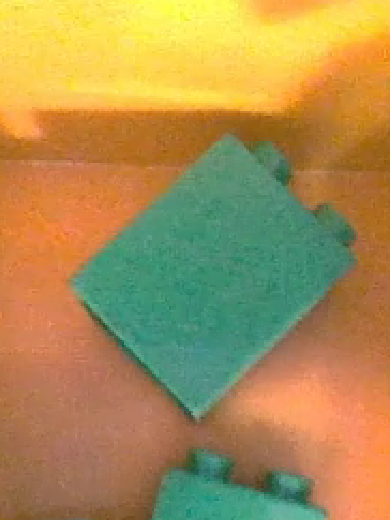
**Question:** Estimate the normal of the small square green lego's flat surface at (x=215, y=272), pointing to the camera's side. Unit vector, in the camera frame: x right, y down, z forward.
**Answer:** [0.02, -0.23, -0.97]

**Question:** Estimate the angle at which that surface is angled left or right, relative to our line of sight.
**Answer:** 3 deg right

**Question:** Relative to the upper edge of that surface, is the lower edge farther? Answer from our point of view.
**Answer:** nope

